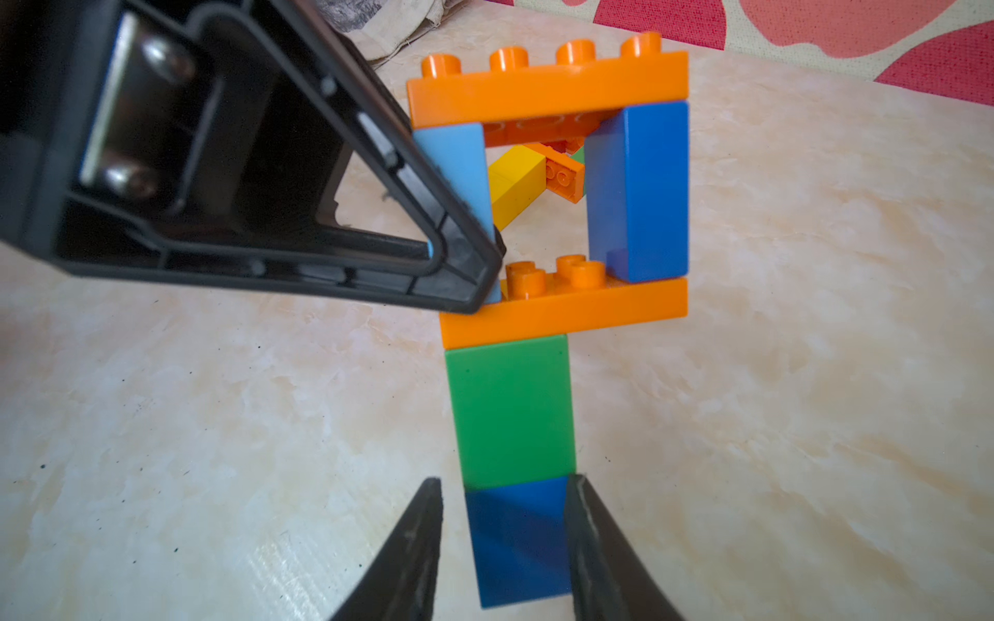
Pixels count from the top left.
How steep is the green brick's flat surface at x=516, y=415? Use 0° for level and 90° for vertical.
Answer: 48 degrees.
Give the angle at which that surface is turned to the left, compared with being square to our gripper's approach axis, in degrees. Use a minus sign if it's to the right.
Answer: -7
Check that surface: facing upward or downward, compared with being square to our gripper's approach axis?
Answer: Up.
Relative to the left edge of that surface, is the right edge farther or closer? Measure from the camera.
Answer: Farther.
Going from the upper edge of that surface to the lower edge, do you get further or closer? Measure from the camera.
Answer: Further.
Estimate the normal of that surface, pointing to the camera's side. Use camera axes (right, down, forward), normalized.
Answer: (0.10, 0.23, -0.97)
